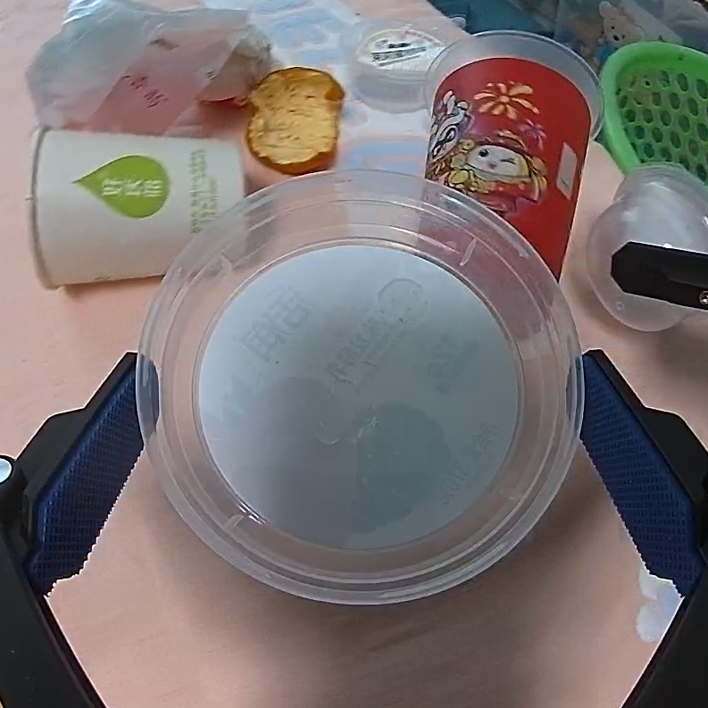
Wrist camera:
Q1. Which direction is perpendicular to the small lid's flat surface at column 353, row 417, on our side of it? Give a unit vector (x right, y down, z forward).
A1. [0.01, -0.06, -1.00]

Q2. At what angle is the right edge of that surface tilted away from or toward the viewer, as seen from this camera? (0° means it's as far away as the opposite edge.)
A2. 0 degrees.

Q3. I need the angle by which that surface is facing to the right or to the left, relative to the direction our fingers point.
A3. 0 degrees.

